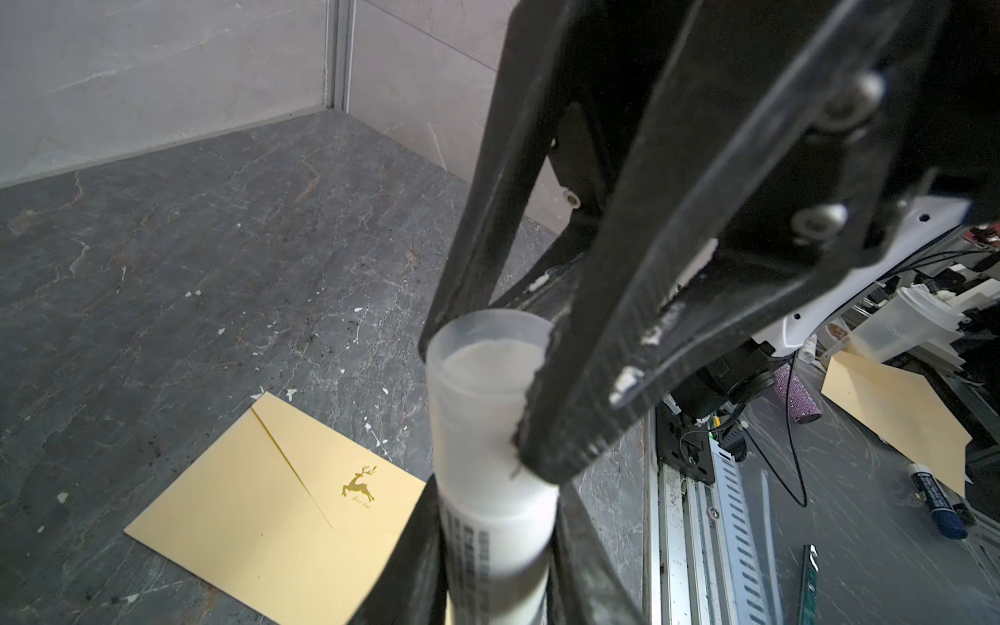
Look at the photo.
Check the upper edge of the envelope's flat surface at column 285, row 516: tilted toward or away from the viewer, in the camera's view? Away.
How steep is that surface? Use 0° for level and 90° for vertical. 0 deg.
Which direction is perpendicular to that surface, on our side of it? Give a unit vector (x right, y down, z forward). [0.34, -0.66, -0.67]
